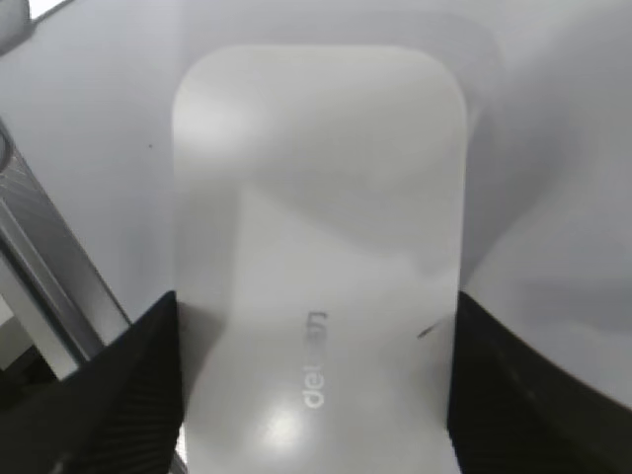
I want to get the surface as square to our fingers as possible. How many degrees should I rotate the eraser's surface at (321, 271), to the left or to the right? turn it to the right by 5 degrees
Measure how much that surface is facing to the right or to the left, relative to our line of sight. to the left by 3 degrees
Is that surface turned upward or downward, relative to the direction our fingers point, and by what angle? upward by 10 degrees
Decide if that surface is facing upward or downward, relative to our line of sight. downward
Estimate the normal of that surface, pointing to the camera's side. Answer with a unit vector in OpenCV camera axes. (-0.06, 0.29, -0.96)
